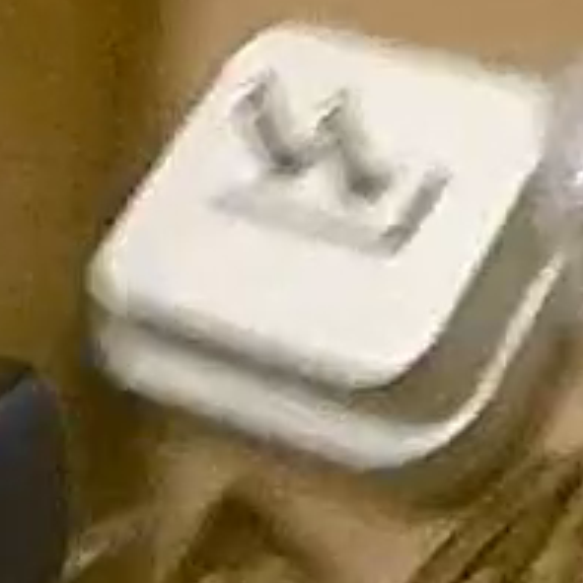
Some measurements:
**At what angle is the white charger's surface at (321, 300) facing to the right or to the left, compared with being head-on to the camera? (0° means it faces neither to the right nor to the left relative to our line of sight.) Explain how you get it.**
Normal (right, down, forward): x=-0.23, y=-0.56, z=-0.80
Result: 16 degrees left

